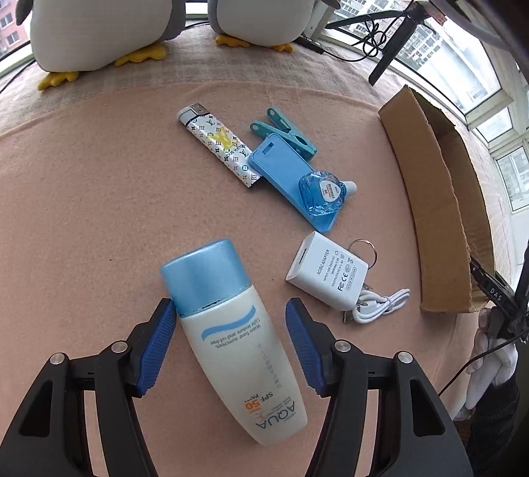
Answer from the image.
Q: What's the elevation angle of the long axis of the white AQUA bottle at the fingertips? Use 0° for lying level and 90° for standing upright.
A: 0 degrees
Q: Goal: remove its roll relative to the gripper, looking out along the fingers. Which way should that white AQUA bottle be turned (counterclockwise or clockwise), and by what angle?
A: turn it 26 degrees clockwise
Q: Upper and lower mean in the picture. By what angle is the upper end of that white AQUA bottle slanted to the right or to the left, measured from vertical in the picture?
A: 26 degrees to the left
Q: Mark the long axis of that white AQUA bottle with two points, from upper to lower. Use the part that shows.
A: [193, 250] and [285, 438]
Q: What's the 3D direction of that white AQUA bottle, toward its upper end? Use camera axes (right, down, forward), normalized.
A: (-0.42, -0.90, 0.07)
